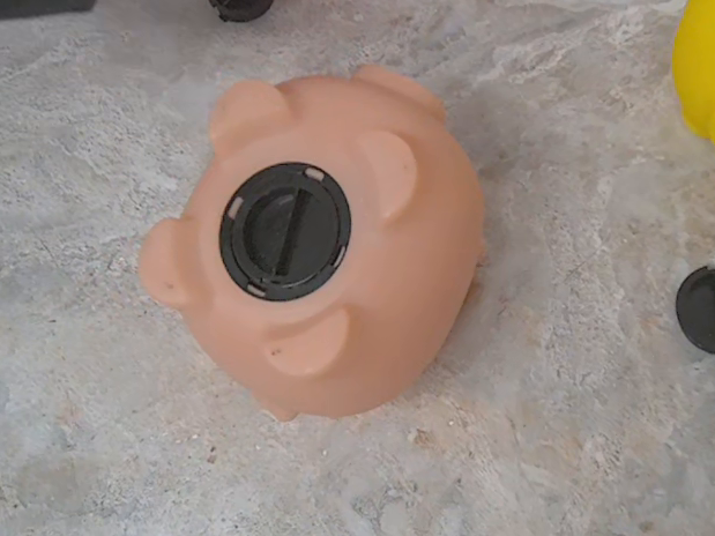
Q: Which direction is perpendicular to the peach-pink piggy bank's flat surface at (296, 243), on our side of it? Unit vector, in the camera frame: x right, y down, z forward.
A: [-0.27, -0.25, -0.93]
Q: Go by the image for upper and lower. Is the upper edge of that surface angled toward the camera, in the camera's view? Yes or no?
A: no
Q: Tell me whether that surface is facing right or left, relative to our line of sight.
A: left
